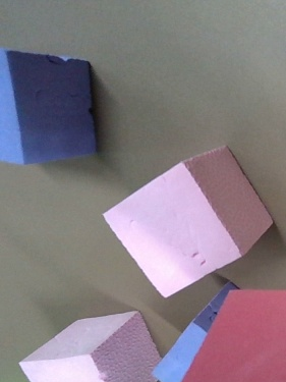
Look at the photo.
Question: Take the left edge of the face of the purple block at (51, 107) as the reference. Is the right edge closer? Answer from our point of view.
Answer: nope

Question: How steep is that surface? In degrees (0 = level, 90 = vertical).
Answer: 88°

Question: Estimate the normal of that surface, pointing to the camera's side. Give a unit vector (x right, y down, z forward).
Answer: [0.82, 0.13, -0.55]

